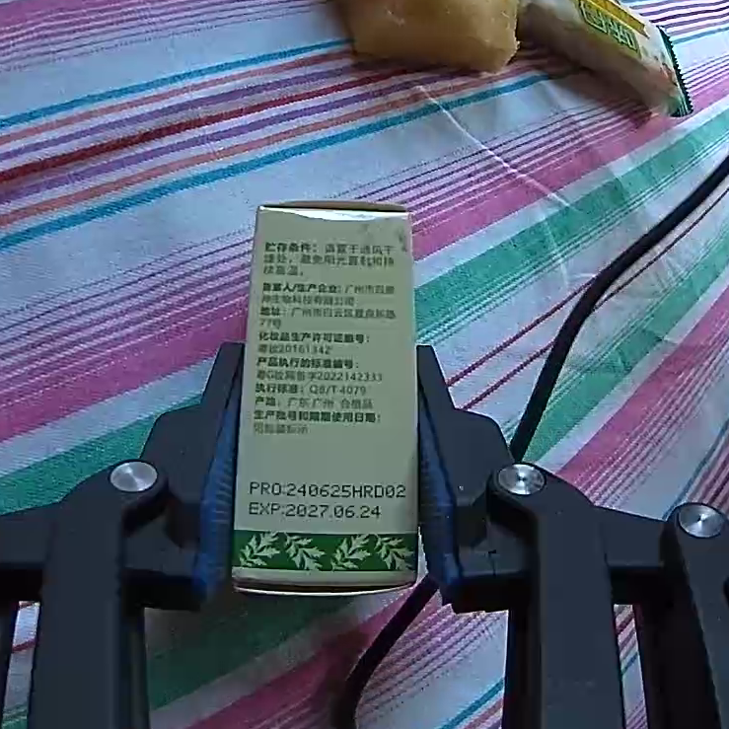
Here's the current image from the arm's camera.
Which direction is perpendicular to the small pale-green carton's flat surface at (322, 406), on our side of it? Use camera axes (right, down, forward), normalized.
x=0.09, y=-0.28, z=-0.96
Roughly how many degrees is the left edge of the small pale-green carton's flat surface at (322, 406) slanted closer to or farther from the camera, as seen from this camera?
2° closer
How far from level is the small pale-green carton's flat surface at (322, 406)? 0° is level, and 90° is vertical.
20°
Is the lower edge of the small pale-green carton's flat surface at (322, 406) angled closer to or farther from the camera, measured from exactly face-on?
Closer
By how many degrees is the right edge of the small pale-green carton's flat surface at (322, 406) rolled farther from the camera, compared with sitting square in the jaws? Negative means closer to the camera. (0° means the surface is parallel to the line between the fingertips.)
1
